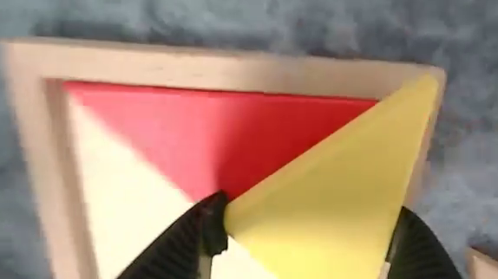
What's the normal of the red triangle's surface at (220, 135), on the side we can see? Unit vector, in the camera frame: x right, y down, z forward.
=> [-0.11, 0.42, -0.90]
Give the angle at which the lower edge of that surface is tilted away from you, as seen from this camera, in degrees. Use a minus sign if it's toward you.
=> 24
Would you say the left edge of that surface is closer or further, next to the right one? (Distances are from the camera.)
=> Further
